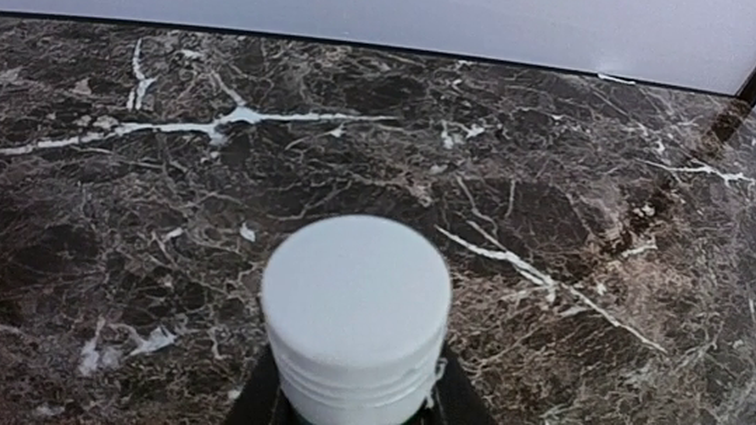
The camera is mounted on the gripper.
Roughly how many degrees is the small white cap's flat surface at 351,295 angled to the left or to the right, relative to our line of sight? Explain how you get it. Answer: Normal (right, down, forward): (0.06, -0.63, -0.77)
Result: 1° to the right
